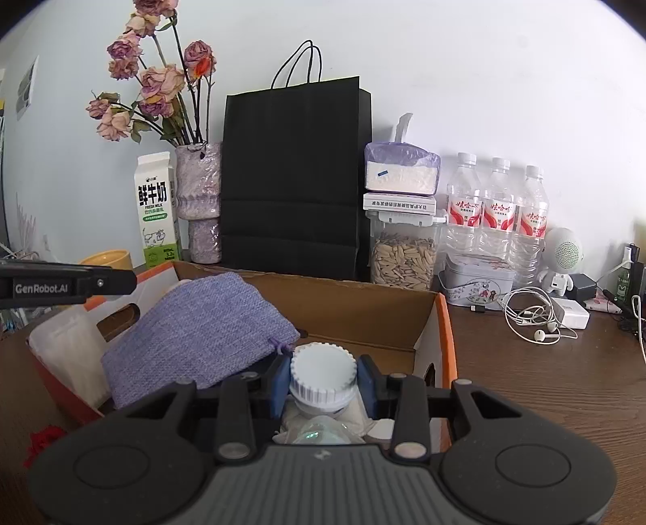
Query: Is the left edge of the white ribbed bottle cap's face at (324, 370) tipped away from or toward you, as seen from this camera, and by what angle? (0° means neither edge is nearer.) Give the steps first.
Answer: Normal (right, down, forward): (0.08, -0.91, -0.40)
Result: 7° toward me
